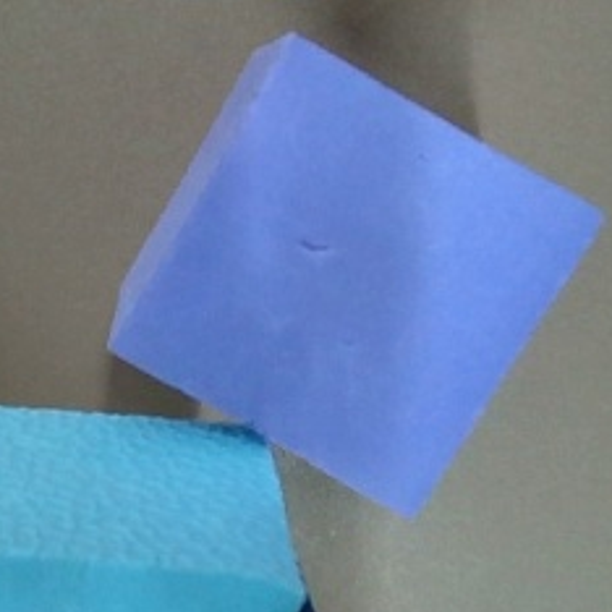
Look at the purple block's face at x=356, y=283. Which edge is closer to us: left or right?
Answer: left
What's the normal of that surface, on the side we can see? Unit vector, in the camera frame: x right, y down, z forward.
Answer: (0.15, 0.19, -0.97)
